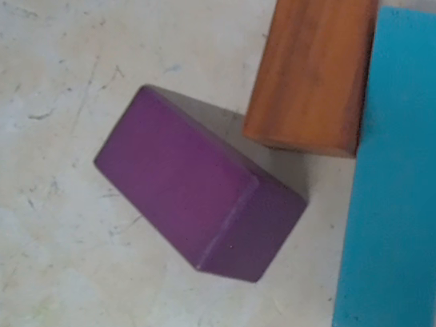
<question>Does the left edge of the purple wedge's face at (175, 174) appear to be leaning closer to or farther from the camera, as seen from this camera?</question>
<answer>Farther from the camera</answer>
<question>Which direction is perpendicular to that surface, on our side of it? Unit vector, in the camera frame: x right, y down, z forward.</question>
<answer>[-0.64, -0.21, -0.74]</answer>
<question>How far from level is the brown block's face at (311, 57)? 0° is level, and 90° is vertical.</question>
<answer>18°</answer>
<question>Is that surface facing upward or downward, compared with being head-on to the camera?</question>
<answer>Upward</answer>
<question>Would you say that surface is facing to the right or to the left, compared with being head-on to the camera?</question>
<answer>To the left</answer>
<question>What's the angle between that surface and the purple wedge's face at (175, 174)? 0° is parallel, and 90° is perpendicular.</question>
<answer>22°</answer>
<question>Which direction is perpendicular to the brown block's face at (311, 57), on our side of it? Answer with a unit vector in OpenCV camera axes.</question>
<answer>[-0.33, -0.38, -0.87]</answer>
